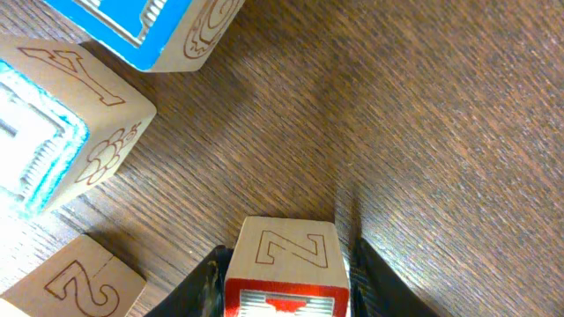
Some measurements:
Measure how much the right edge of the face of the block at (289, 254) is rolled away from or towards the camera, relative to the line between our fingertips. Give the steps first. Normal (right, down, forward): (0.07, -0.94, -0.33)
Line between the fingertips: (1.00, 0.01, 0.00)
Result: Away from the camera by 3°.
